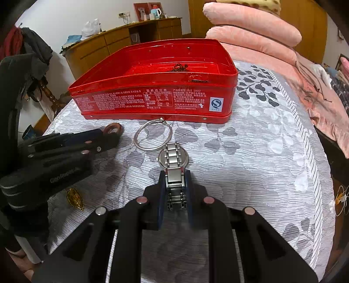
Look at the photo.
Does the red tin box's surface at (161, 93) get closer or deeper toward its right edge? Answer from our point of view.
closer
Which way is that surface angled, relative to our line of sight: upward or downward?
downward
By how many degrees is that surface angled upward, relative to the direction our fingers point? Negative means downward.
-39
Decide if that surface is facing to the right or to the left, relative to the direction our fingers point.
to the left
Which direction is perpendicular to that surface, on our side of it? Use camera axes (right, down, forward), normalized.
[-0.17, 0.79, -0.59]
